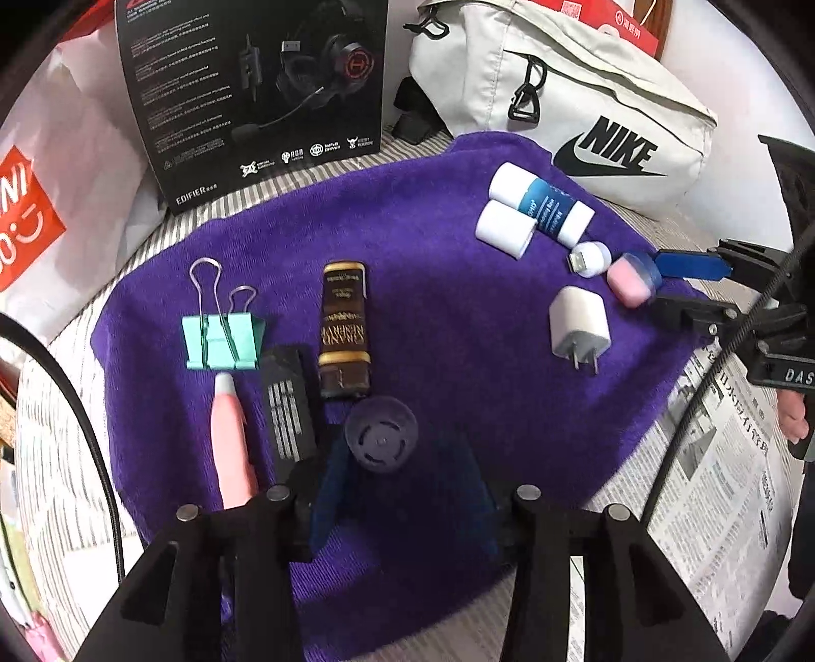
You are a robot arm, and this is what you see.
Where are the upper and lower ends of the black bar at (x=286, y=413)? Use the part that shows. (x=279, y=345) and (x=297, y=480)
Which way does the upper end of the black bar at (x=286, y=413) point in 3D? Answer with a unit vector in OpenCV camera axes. (-0.27, -0.82, 0.51)
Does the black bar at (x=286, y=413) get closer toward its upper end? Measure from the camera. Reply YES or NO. NO
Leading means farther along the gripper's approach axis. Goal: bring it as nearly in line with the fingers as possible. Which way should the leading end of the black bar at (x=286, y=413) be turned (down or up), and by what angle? turn it 46 degrees down
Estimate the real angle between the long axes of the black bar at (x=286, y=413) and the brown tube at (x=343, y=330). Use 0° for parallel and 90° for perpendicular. 9 degrees
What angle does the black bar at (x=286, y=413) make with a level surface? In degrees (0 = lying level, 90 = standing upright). 0 degrees
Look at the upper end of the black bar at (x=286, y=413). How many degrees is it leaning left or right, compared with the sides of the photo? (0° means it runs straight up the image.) 8 degrees left
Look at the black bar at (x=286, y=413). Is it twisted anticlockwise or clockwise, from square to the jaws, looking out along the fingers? anticlockwise
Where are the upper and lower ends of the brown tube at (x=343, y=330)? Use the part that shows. (x=343, y=261) and (x=345, y=398)
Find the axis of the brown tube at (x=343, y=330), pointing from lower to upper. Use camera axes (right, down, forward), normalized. (-0.12, -0.83, 0.54)
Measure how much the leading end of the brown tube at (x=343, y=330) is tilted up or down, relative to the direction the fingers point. 46 degrees up
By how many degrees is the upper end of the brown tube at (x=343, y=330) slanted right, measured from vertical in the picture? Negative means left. -1
